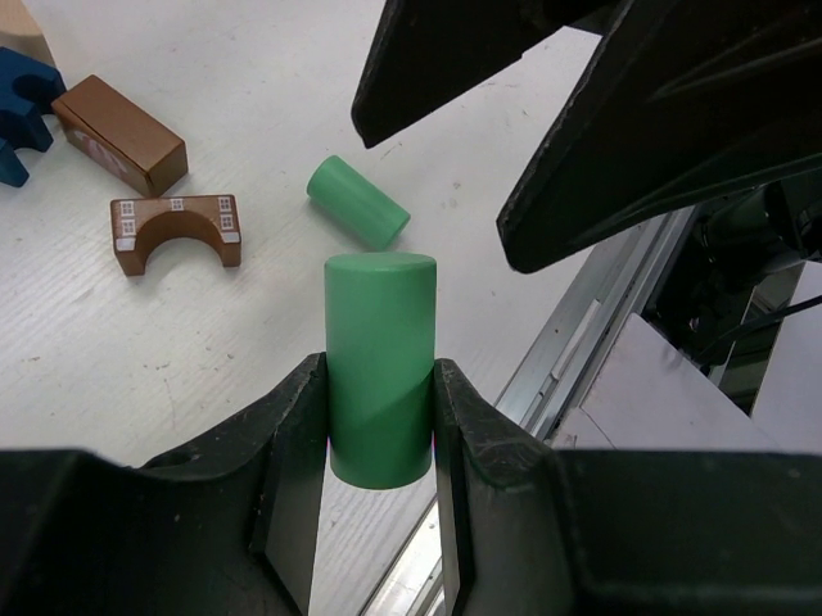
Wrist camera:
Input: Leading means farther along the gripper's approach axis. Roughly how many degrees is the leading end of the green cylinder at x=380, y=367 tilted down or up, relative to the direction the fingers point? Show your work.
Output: Ends: upper x=378, y=253; lower x=382, y=487
Axis, lower to upper (right, down, forward): [0.00, -0.98, -0.19]
Fingers: [0.00, -0.77, 0.64]
Result: 51° up
